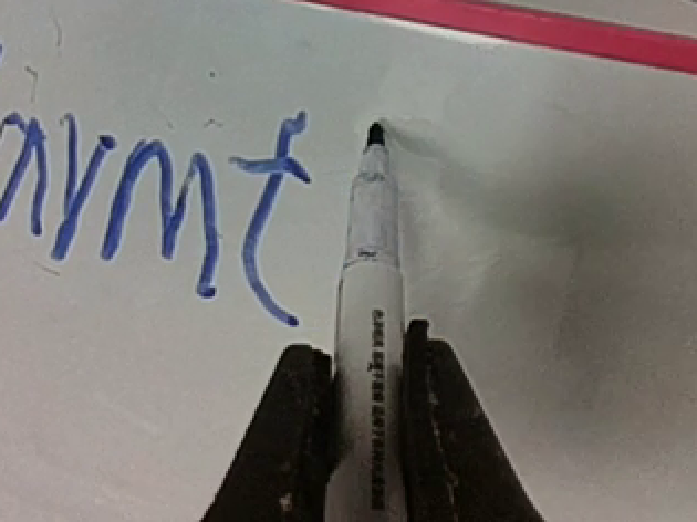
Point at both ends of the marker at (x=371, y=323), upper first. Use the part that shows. (x=374, y=124) and (x=367, y=521)
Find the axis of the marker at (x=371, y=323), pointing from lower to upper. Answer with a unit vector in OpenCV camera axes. x=0.04, y=-0.59, z=0.81
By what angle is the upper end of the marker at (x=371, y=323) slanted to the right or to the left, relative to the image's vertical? Right by 1°.
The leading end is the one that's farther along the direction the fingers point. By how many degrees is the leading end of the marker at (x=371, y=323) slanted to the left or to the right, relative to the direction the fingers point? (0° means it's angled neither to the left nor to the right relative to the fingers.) Right by 1°.
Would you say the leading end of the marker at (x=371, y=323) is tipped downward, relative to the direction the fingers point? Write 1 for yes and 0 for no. 1
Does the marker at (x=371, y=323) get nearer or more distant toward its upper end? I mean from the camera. More distant.
